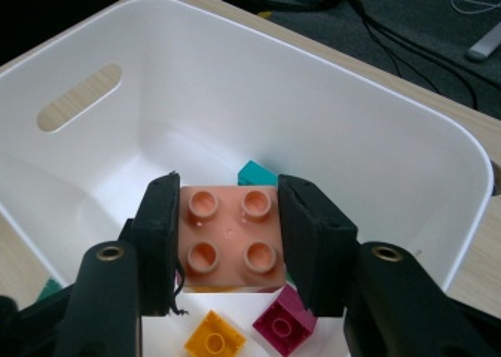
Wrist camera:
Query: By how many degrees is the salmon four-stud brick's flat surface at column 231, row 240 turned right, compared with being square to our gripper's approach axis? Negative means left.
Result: -3
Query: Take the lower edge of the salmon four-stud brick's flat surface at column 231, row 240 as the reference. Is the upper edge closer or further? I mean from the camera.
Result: further
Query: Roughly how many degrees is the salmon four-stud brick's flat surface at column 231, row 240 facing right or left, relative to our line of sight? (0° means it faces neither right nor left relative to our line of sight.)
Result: right by 4 deg
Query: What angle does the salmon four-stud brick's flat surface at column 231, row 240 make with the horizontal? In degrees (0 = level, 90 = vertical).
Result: 9 deg
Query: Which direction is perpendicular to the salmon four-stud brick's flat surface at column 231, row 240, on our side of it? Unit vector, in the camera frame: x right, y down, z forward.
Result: x=0.11, y=-0.41, z=-0.90
